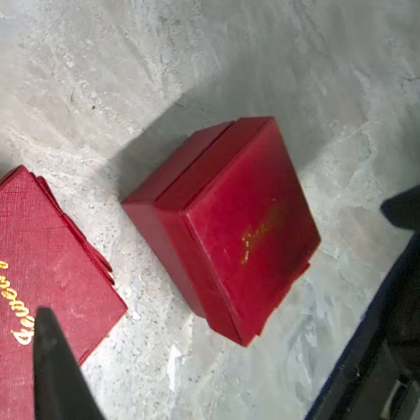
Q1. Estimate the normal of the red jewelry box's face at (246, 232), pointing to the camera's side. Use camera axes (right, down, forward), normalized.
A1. (0.77, 0.08, -0.63)

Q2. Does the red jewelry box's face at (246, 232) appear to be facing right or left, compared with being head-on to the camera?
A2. right

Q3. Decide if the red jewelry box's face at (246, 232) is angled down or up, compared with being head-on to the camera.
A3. down

